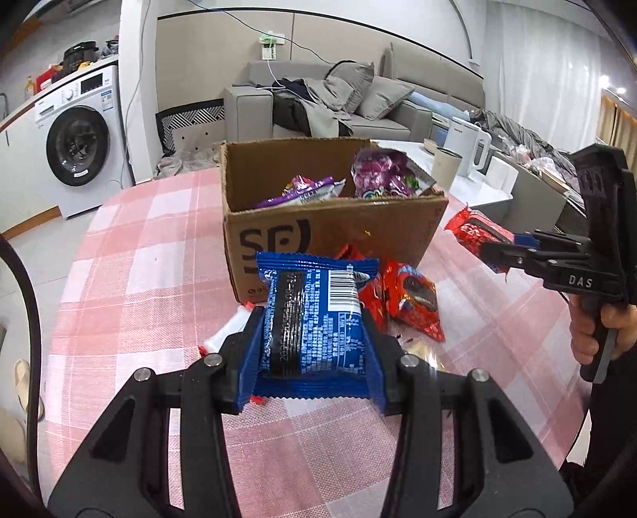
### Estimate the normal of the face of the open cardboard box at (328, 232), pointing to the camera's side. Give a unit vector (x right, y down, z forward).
[0.32, 0.66, -0.68]

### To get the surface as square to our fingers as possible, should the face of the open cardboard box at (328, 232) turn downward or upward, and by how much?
turn it 26 deg up

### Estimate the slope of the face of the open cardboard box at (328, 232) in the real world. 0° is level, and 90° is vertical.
89 deg

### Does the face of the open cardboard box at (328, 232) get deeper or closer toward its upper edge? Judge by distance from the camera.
closer

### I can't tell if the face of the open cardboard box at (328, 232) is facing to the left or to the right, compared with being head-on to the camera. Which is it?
right

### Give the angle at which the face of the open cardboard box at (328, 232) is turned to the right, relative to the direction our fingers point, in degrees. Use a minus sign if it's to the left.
20

